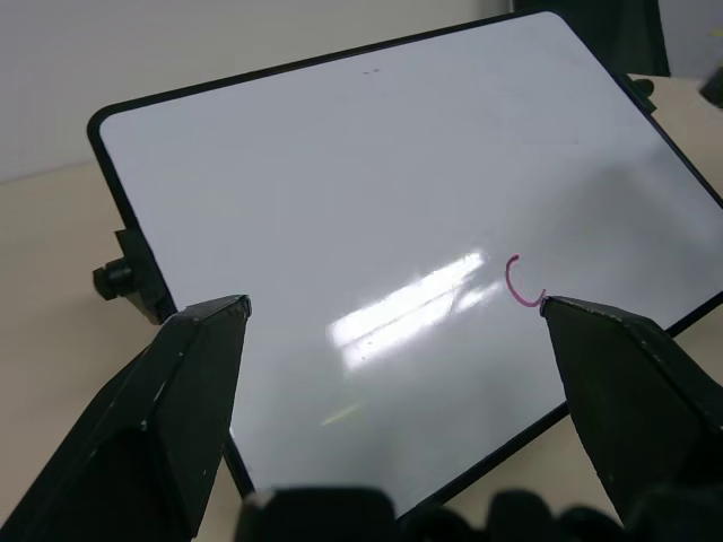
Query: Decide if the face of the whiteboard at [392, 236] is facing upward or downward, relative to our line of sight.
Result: Up.
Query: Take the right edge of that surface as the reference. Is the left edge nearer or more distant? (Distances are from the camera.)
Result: Nearer.
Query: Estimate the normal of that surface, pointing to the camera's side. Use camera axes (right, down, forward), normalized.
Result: x=0.19, y=-0.40, z=-0.90
